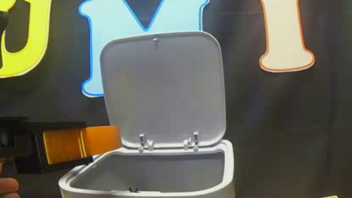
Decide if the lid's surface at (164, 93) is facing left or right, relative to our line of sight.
Left

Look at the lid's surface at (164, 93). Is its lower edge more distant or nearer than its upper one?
More distant

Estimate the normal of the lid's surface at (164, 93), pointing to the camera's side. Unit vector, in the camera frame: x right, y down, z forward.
(-0.13, 0.23, -0.97)

